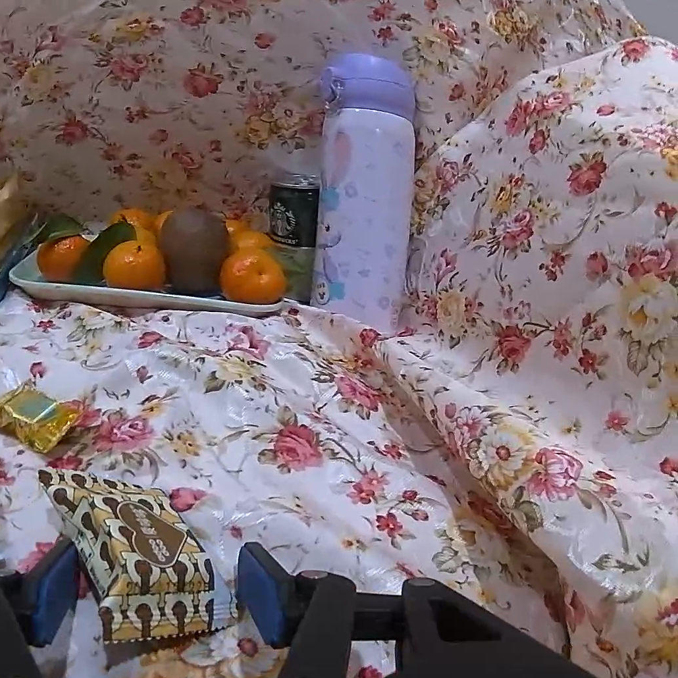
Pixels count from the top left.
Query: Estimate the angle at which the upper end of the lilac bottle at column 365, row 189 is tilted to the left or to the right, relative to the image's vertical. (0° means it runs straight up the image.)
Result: Right by 3 degrees.
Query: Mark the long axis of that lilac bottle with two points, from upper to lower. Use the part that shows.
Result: column 368, row 52 and column 352, row 327
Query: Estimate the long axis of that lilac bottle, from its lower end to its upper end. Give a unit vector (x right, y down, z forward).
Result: [0.14, -0.96, -0.24]
